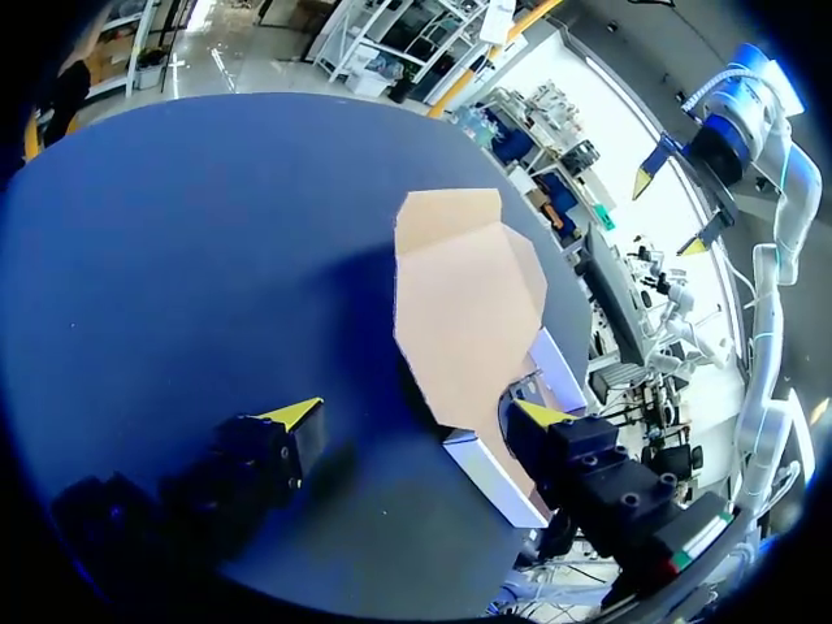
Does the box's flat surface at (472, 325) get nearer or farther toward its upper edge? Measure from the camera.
Farther.
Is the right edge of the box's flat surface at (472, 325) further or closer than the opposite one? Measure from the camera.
Further.
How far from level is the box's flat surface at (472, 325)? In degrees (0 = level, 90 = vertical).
13°.
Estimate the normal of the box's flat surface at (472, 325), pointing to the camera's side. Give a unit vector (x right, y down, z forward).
(0.70, -0.24, -0.67)
